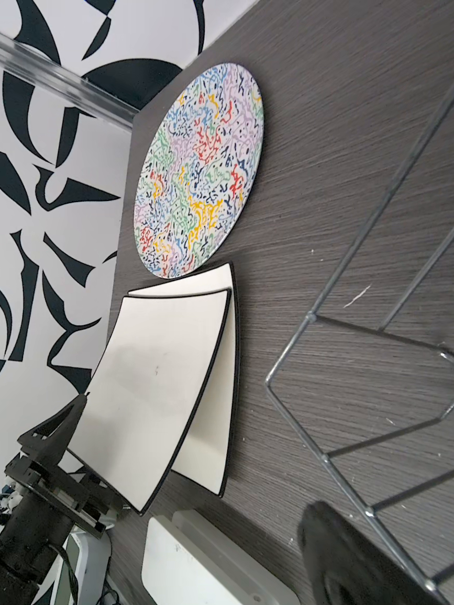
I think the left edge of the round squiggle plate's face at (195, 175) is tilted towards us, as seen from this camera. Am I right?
no
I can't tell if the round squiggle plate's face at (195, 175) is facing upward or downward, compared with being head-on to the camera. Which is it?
up
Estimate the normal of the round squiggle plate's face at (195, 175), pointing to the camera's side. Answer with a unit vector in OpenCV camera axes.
(-0.70, -0.15, -0.70)
